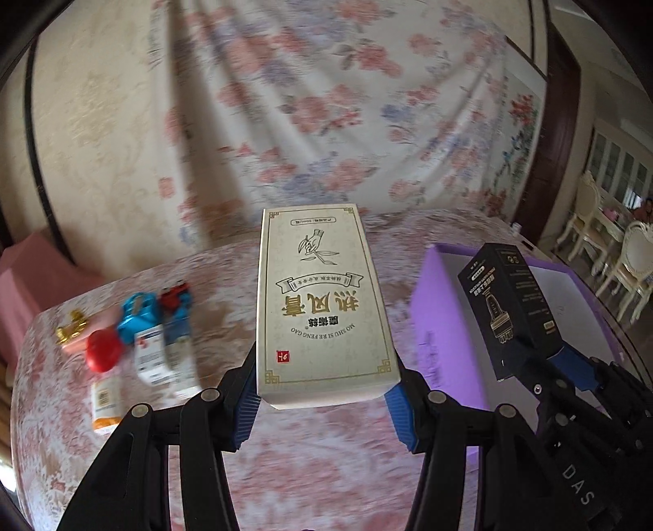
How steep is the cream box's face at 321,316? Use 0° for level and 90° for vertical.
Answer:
14 degrees
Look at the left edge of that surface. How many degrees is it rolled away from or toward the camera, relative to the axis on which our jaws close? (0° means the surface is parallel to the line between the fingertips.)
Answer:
1 degree away
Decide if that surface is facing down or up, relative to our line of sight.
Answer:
up
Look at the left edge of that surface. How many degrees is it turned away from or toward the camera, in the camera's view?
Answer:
0 degrees
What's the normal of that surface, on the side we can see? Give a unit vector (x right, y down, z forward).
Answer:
x=0.02, y=-0.60, z=-0.80
